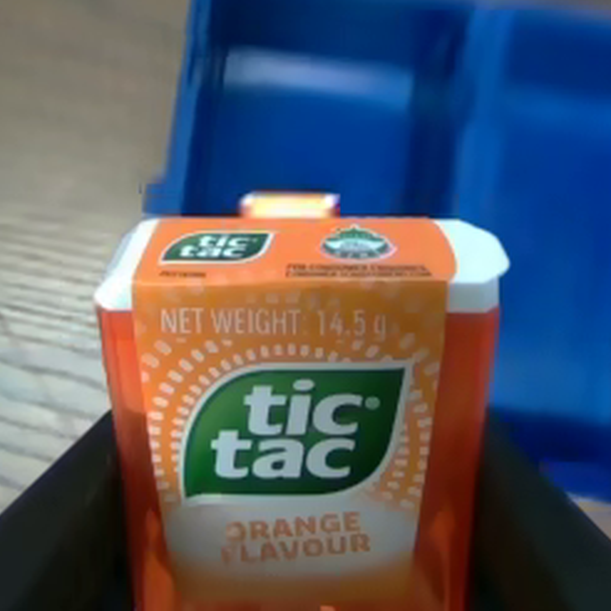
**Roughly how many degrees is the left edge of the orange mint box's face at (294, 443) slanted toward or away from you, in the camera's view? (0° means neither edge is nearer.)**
1° away.

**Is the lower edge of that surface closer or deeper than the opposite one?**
Deeper.

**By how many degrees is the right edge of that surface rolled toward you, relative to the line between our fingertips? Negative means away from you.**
-3

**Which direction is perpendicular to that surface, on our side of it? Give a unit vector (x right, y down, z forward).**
(0.01, 0.44, -0.90)

